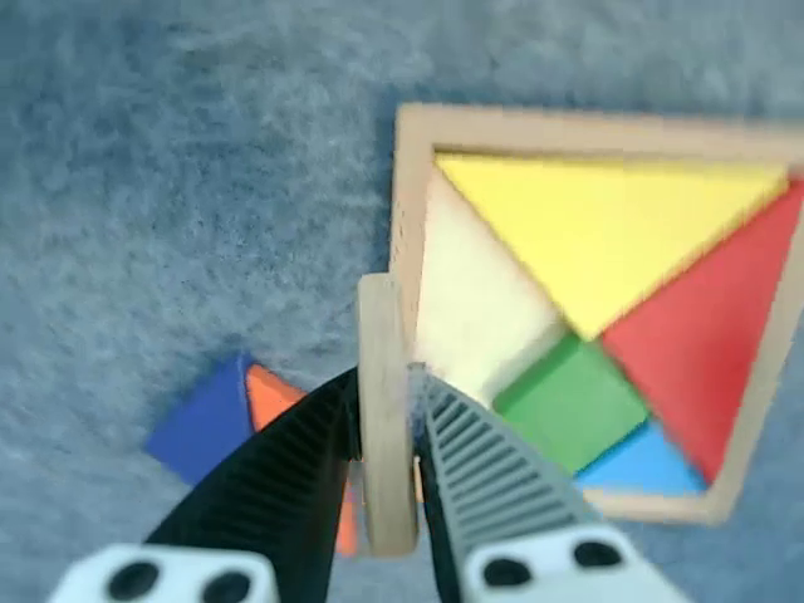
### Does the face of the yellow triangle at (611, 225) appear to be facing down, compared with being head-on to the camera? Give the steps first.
Normal (right, down, forward): [0.00, 0.31, -0.95]
Result: yes

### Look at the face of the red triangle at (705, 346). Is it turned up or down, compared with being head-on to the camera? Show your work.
Normal (right, down, forward): [0.03, 0.34, -0.94]
Result: down

